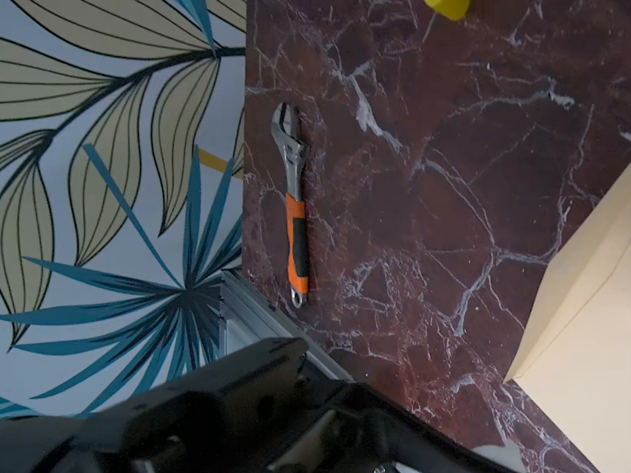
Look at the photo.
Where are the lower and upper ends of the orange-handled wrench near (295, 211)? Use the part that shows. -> (301, 307) and (289, 103)
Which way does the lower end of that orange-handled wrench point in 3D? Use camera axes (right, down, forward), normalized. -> x=0.00, y=1.00, z=0.07
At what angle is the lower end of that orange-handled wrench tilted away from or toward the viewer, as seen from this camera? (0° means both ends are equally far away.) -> away by 1 degree
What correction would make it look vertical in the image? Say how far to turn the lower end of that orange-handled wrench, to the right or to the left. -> turn it left by 3 degrees
